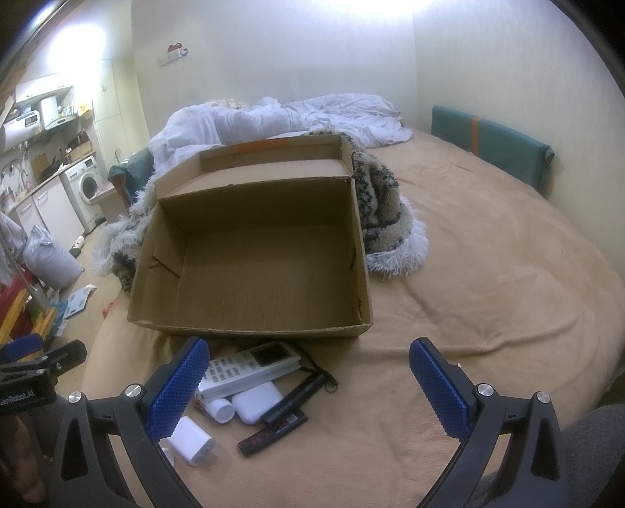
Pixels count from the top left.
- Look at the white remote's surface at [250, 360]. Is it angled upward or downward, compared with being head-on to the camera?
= up
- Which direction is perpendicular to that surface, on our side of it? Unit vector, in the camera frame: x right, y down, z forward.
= [0.02, -0.96, -0.29]
